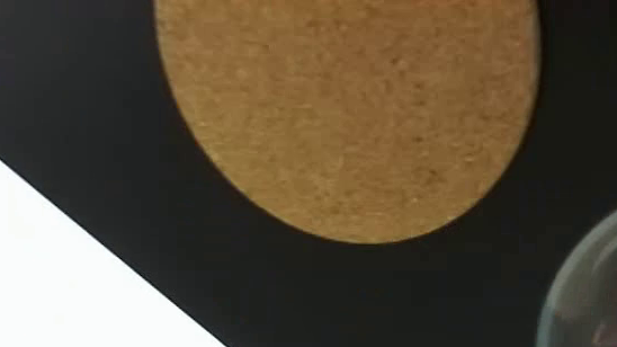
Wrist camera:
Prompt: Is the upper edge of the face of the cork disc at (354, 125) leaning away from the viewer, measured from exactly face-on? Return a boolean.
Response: False

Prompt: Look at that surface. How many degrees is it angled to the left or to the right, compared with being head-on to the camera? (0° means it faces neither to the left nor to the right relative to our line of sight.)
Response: 21° to the left.

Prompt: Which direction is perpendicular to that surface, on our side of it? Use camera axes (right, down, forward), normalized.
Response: (-0.39, 0.34, -0.86)

